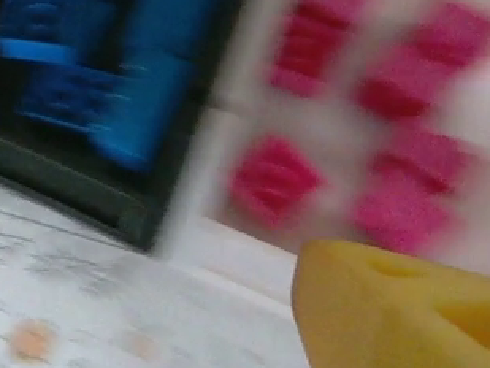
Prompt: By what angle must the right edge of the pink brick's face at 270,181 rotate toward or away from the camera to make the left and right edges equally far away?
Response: turn it toward the camera by 3°

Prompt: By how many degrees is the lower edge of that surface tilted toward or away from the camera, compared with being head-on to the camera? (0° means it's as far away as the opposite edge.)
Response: toward by 1°

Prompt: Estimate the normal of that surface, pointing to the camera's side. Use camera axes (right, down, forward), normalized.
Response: (0.01, -0.01, -1.00)

